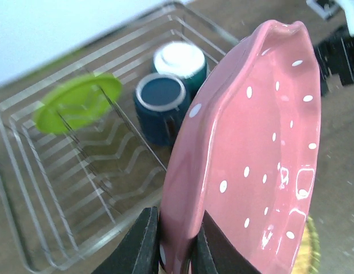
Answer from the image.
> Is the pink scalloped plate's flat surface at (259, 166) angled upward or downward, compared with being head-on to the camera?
down
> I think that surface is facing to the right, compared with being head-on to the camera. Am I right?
yep
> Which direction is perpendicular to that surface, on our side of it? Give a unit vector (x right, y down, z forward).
(0.71, 0.11, -0.69)
